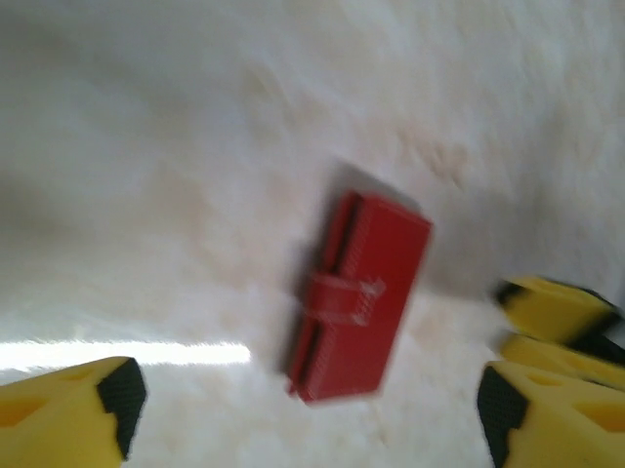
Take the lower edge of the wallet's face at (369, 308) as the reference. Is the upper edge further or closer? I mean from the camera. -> closer
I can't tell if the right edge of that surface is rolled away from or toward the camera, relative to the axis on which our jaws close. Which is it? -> away from the camera
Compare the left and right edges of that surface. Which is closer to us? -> the left edge
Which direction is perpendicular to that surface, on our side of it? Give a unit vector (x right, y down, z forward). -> x=0.66, y=0.23, z=-0.71
